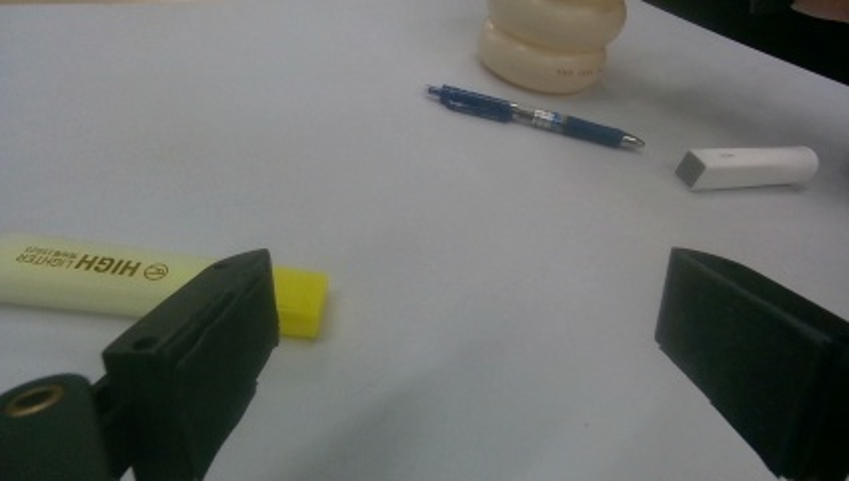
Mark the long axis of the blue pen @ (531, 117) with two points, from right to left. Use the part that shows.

(643, 145) and (426, 91)

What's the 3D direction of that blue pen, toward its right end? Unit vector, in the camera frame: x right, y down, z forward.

[0.97, 0.25, -0.03]

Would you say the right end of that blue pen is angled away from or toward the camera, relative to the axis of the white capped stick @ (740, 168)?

Toward

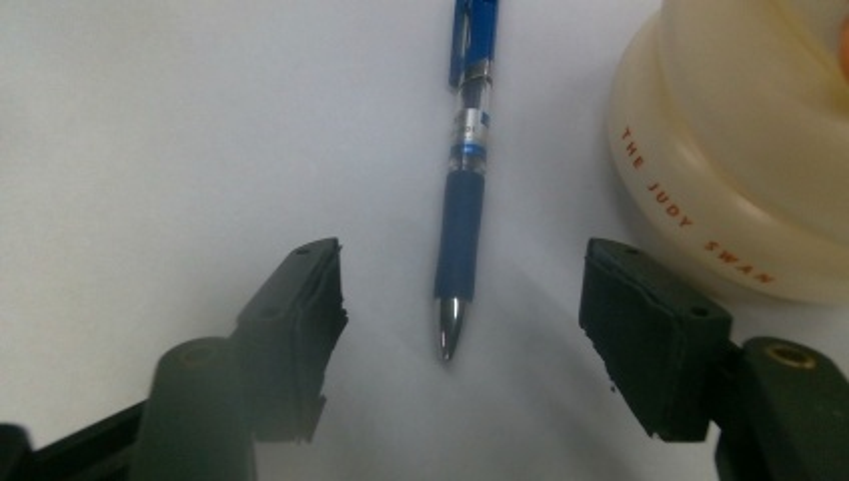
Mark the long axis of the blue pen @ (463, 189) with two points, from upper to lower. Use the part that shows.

(481, 0) and (447, 361)

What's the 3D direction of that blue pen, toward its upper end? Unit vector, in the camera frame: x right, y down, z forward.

[0.11, -0.94, 0.31]

